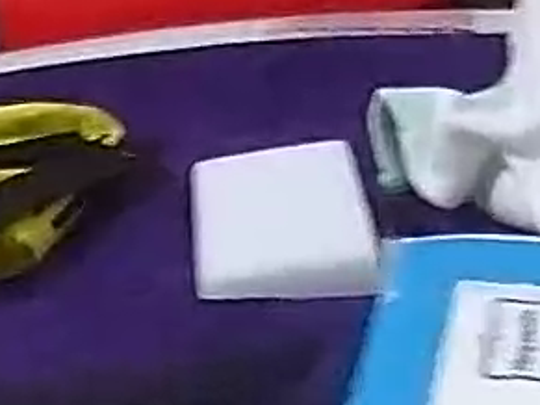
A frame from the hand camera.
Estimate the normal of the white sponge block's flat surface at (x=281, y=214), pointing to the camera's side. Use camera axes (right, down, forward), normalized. [-0.15, -0.87, -0.48]
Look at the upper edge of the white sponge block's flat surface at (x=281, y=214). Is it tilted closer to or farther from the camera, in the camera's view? Farther from the camera
